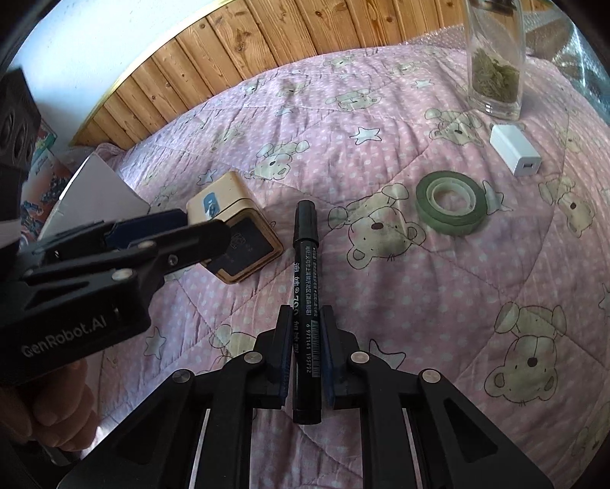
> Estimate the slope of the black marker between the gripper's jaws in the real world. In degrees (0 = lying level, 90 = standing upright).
2 deg
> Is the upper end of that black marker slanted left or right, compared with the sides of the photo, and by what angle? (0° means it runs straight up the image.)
left by 1 deg
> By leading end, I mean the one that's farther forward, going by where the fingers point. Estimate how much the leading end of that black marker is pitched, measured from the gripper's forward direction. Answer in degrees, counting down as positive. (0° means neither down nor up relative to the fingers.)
-43
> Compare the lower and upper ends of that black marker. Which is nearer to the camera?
lower
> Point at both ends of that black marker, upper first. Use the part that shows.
(304, 200) and (308, 424)
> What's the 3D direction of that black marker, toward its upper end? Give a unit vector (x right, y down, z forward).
(-0.02, -0.83, 0.56)
